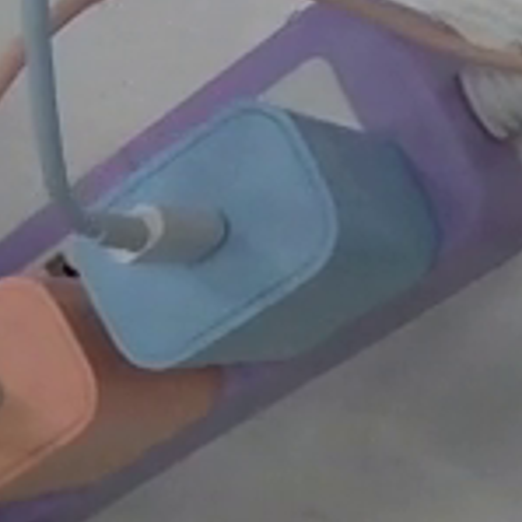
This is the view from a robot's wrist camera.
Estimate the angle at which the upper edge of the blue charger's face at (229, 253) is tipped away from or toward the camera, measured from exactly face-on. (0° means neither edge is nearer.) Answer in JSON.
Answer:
{"direction": "away", "degrees": 7}
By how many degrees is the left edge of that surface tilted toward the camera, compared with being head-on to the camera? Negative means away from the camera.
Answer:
-24
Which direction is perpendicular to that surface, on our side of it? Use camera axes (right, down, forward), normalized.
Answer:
[-0.38, -0.10, -0.92]
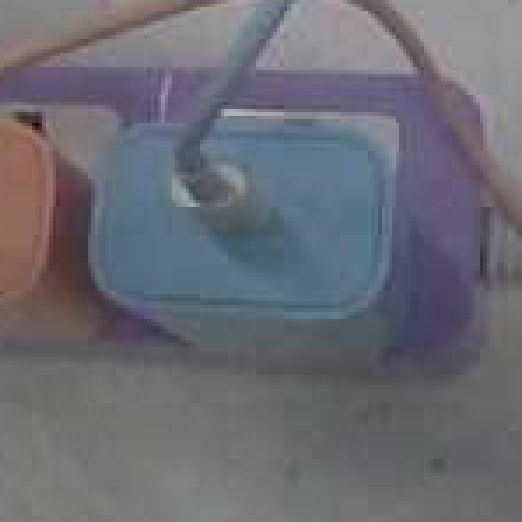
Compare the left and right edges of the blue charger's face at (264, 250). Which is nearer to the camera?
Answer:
right
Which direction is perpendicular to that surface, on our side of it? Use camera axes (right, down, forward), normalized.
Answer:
[-0.27, -0.11, -0.96]
